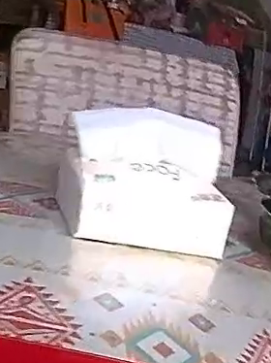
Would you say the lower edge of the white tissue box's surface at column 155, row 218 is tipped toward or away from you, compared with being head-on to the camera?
Away from me
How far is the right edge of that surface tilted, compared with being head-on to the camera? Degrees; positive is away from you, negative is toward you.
20
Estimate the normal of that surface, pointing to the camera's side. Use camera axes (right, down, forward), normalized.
(0.30, 0.32, -0.90)
